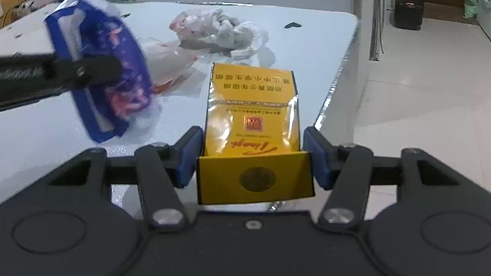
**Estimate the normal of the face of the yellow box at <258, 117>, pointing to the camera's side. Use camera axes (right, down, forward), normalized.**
(0.09, -0.60, -0.79)

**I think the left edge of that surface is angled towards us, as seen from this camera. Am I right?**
yes

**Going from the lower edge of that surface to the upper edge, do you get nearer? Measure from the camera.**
no

